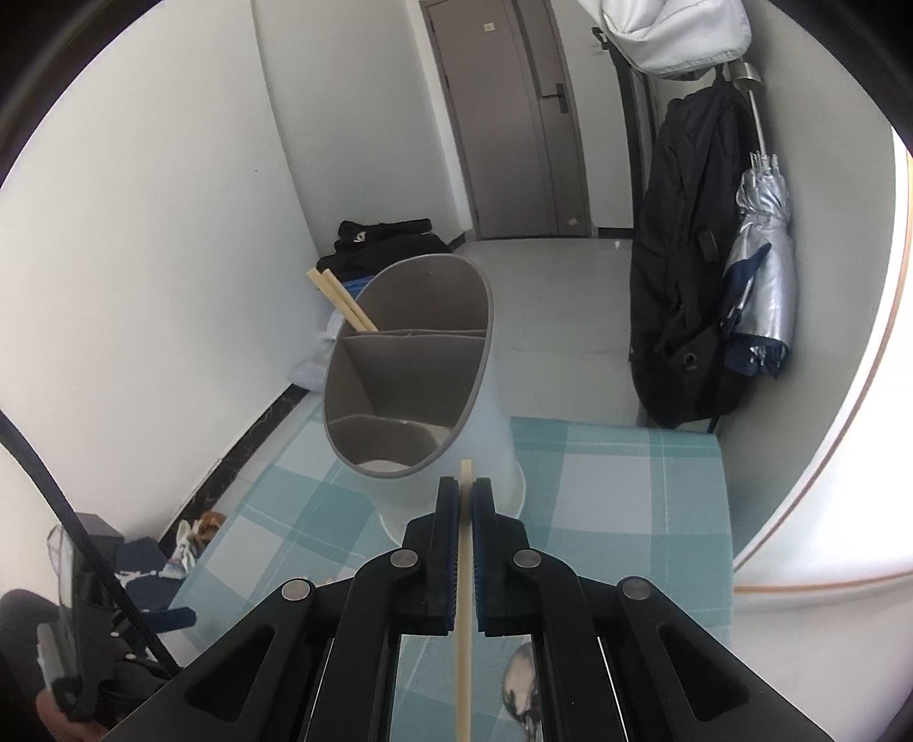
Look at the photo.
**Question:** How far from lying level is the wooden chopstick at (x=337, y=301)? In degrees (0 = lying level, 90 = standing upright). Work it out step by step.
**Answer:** Ends: upper (x=309, y=269); lower (x=365, y=332)
Axis, lower to upper (right, down, forward): [-0.62, -0.73, -0.29]
Up: [-0.21, -0.81, -0.54]
Result: 61 deg

